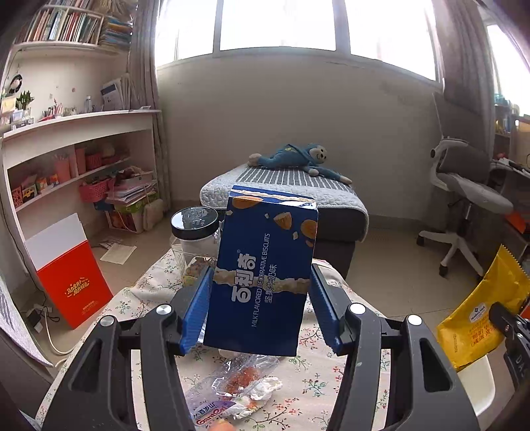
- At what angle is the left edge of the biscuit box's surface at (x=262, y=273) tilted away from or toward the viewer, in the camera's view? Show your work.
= Normal (right, down, forward): x=0.07, y=-0.22, z=-0.97
Result: 3° toward the viewer
